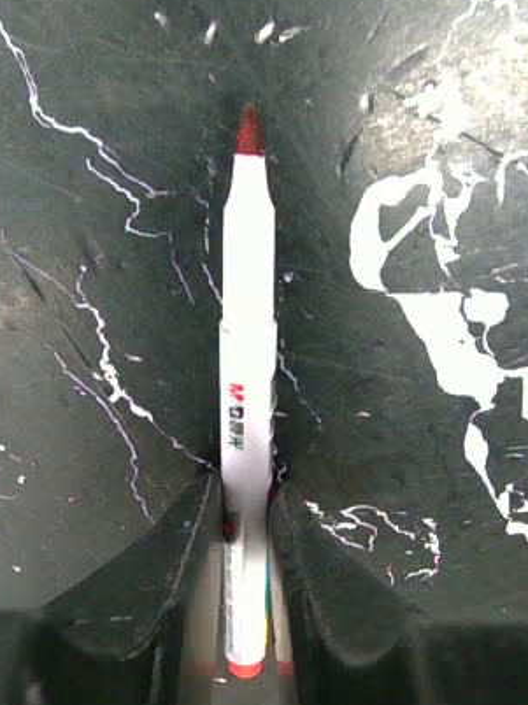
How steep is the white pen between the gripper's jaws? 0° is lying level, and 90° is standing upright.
3 degrees
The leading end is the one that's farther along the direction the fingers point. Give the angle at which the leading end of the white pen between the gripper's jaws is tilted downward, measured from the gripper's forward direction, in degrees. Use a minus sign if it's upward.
-73
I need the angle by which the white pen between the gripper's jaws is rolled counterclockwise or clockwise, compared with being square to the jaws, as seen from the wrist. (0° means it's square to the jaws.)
clockwise by 1 degree
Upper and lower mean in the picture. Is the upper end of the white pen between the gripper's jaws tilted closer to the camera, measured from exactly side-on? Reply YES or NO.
YES
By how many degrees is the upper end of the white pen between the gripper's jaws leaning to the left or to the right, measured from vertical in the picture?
to the right by 1 degree
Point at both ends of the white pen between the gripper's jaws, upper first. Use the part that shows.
(251, 106) and (242, 677)
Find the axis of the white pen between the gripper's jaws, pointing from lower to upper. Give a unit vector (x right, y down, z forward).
(0.03, -0.87, -0.48)
